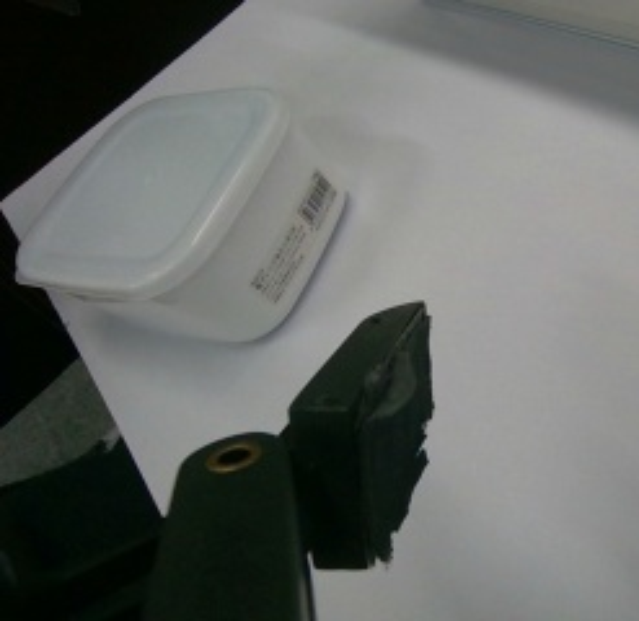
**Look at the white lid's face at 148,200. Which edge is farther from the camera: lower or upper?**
upper

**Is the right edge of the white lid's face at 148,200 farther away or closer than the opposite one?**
closer

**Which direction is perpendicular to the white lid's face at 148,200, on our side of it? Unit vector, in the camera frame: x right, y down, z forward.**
x=-0.60, y=-0.45, z=-0.66

